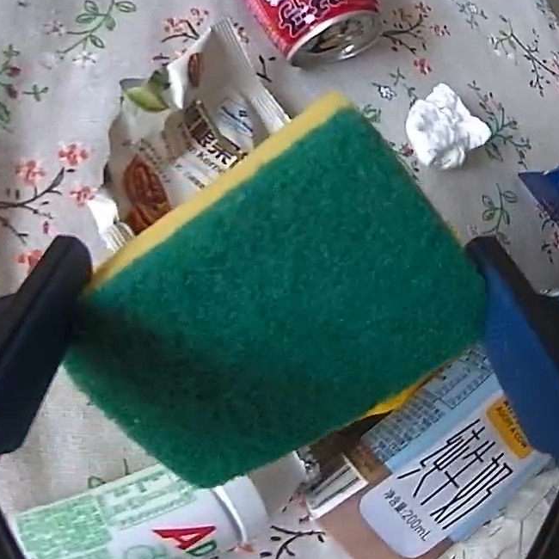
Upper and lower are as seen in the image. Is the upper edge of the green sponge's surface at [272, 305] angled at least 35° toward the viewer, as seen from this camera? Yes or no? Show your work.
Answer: Normal (right, down, forward): [0.03, 0.33, -0.94]
Result: No
